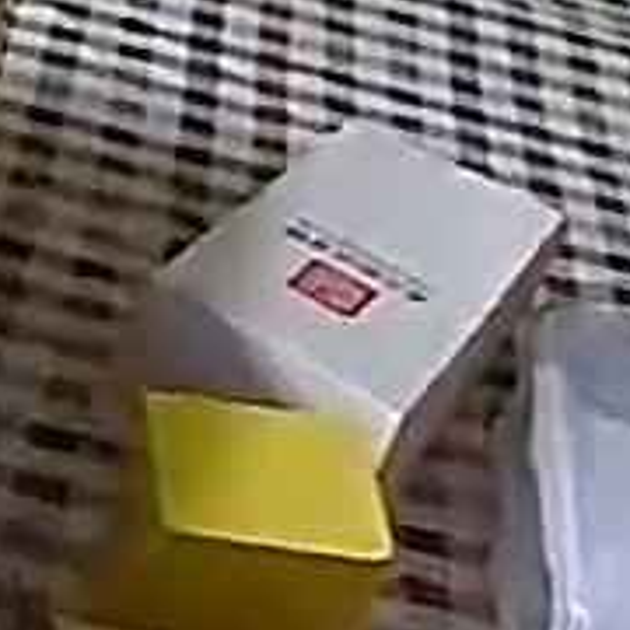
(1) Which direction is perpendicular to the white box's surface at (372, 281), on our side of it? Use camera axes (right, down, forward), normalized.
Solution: (0.32, -0.82, -0.47)
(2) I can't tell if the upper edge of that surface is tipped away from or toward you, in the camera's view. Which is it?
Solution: Away from me
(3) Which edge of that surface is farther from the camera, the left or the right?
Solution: The right edge
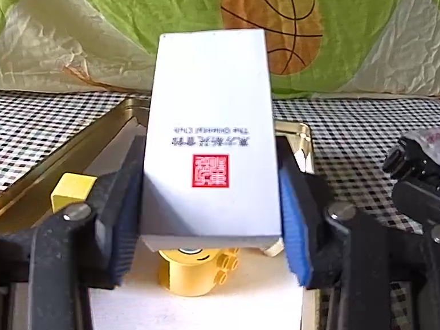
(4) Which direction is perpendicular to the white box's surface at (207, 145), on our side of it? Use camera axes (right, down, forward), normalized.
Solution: (-0.01, -0.33, -0.94)
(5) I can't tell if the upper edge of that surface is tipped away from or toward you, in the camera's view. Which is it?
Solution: Away from me
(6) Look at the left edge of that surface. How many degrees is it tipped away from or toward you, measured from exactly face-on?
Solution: 3° away from me
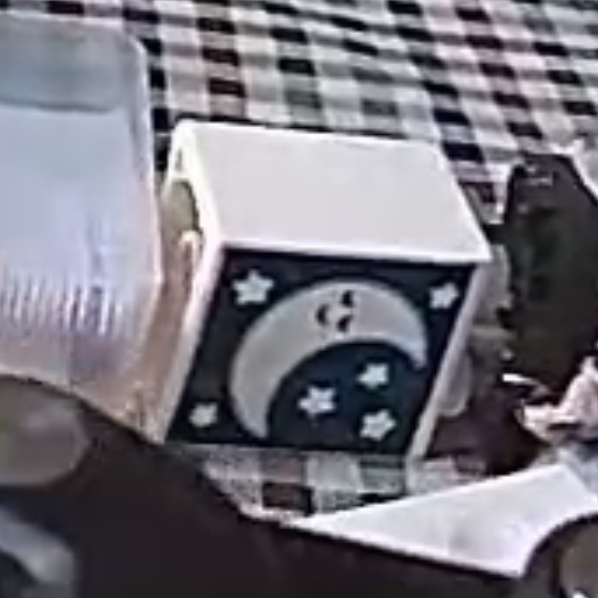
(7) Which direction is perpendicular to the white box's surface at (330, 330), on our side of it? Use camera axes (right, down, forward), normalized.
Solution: (0.19, 0.52, -0.83)
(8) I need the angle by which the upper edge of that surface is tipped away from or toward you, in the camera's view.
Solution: 33° toward me
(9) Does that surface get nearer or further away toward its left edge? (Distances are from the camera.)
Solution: Nearer
